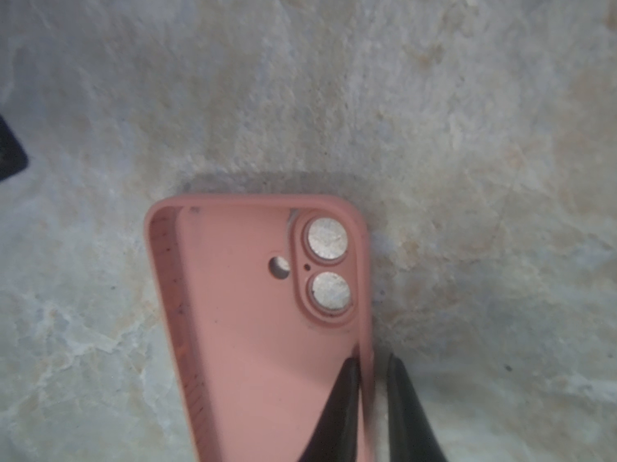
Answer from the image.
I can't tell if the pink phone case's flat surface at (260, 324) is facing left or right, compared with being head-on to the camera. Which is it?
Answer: Left
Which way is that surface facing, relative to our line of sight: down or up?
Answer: Down
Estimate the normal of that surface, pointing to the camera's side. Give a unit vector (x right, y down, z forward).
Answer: (-0.38, 0.29, -0.88)
